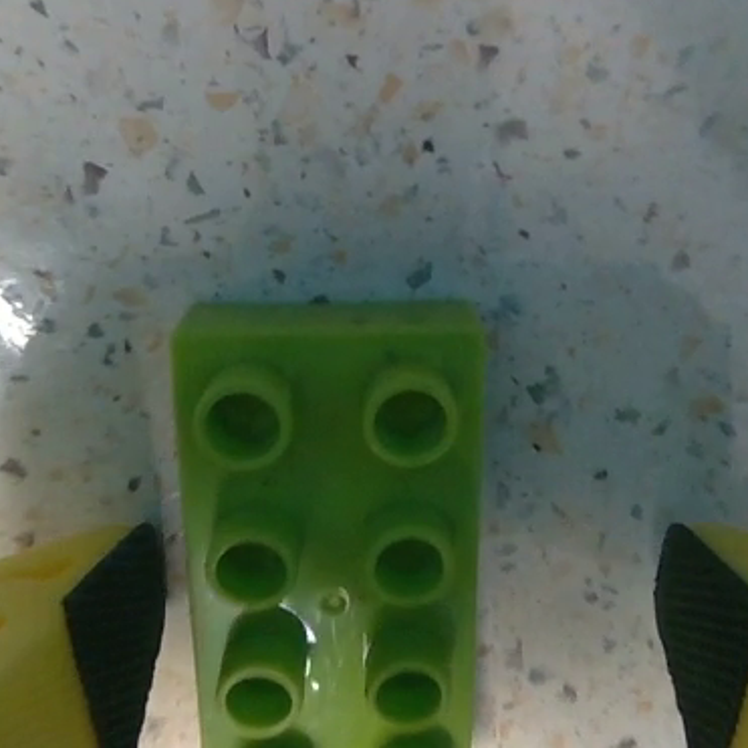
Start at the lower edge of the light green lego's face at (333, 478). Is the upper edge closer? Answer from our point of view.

Yes

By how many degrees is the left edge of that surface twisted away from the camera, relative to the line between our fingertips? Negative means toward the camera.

-4

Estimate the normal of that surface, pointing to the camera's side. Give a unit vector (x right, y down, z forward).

x=0.04, y=0.36, z=-0.93

